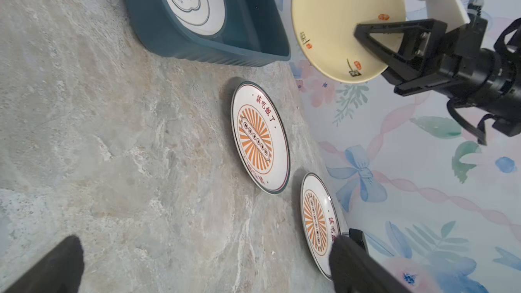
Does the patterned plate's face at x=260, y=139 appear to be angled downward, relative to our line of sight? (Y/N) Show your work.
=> Normal (right, down, forward): (0.85, -0.24, -0.47)
Result: N
